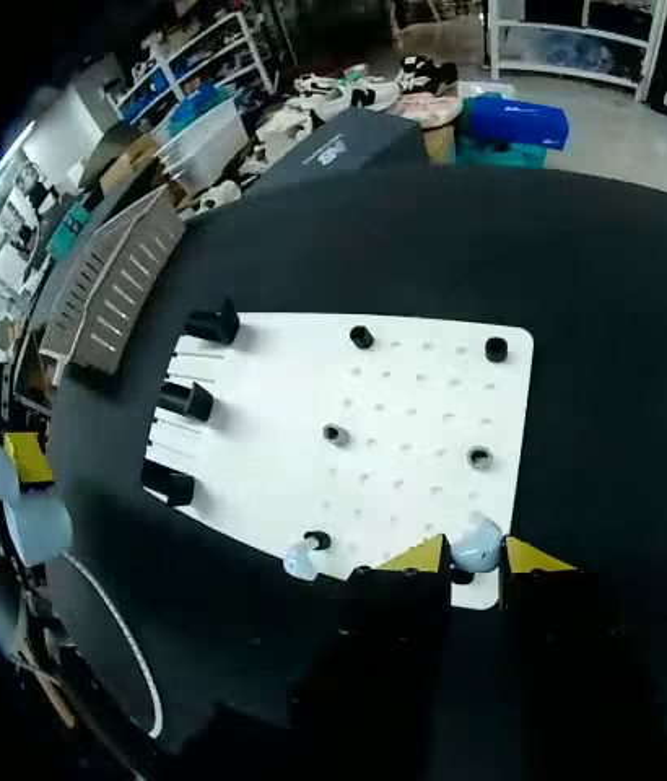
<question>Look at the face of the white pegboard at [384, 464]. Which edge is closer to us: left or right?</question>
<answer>Right</answer>
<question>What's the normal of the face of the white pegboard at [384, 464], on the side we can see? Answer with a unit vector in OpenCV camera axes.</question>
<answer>x=-0.44, y=-0.32, z=-0.84</answer>
